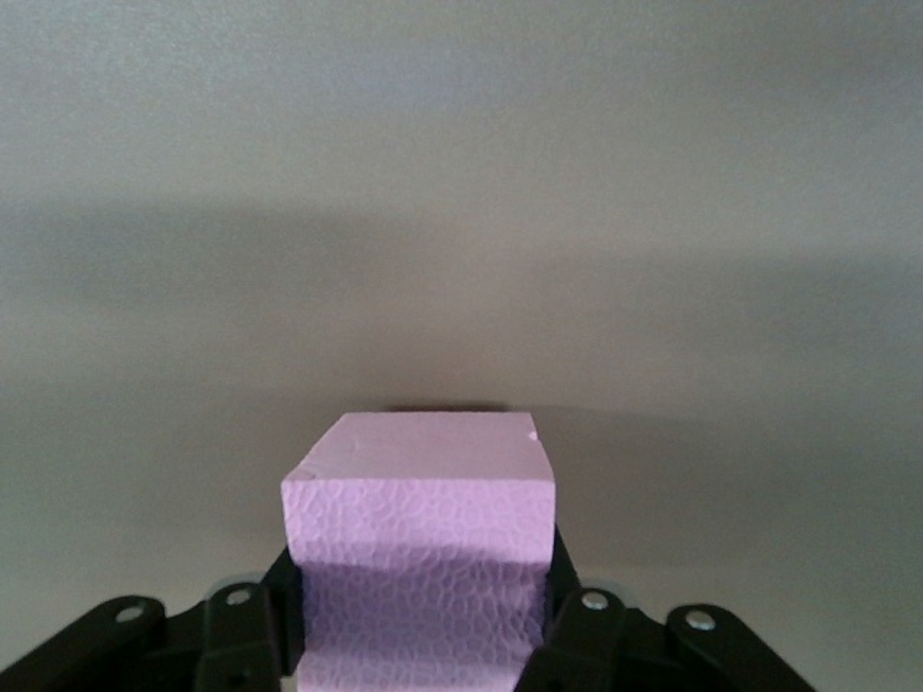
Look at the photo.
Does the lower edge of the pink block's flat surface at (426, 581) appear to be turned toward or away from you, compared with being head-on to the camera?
away
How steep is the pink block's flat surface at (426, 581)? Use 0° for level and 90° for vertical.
13°
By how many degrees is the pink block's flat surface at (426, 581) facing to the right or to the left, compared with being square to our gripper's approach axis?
0°
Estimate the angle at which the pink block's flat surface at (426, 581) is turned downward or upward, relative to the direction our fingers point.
3° down
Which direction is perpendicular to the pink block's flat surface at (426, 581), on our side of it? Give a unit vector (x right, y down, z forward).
(0.00, 0.14, -0.99)
